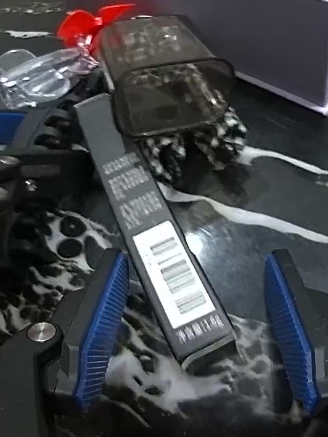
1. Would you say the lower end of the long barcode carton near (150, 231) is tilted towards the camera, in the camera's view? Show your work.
Ends: lower (217, 360); upper (89, 99)
Axis, upper to lower (right, down, forward): (0.39, 0.75, -0.53)
Result: Yes
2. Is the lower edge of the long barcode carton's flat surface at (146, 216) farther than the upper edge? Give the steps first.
Normal (right, down, forward): (-0.23, -0.49, -0.84)
Result: No
